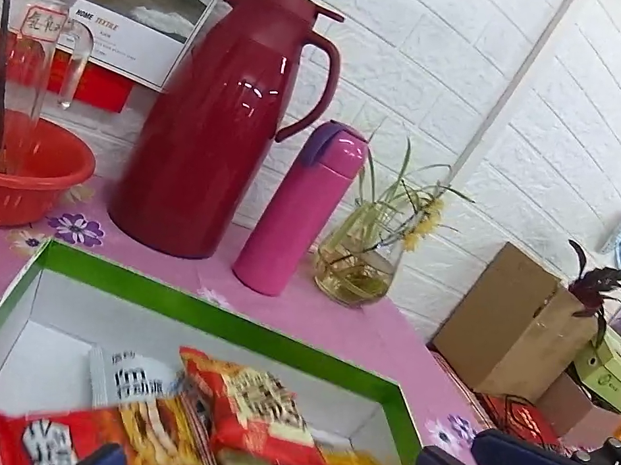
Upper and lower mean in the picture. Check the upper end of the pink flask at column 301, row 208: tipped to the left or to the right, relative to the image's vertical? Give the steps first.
Ends: upper column 350, row 126; lower column 253, row 290
Result: to the right
